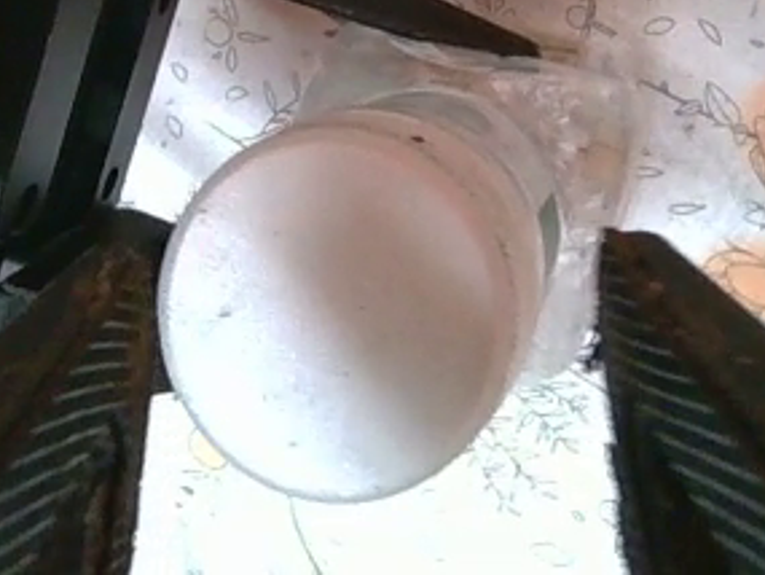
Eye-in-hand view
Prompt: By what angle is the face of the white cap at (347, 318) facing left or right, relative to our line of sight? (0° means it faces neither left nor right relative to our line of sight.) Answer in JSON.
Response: {"direction": "left", "degrees": 13}

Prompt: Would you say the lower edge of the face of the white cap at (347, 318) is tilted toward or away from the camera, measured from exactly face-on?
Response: away

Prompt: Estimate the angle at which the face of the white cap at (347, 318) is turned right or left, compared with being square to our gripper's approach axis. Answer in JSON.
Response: {"direction": "left", "degrees": 14}

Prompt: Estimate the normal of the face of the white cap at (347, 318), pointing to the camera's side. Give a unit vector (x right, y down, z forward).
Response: (-0.18, 0.19, -0.96)

